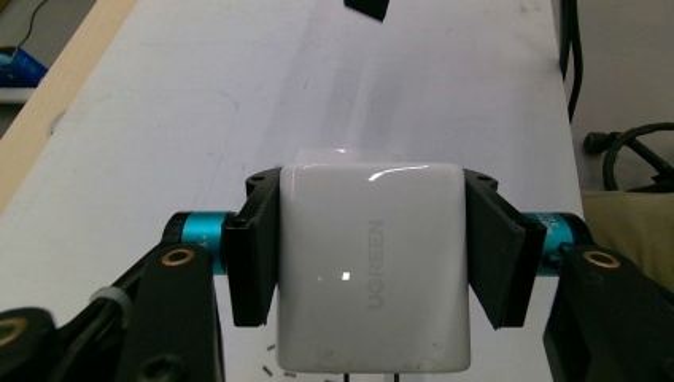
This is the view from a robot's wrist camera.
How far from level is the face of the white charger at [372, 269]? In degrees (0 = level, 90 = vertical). 20 deg.
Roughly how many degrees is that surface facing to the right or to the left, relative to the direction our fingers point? 3 deg left.
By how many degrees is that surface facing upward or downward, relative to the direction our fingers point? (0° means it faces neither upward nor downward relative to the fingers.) 27 deg up.
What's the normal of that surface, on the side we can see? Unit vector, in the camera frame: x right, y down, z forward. x=-0.04, y=-0.15, z=-0.99
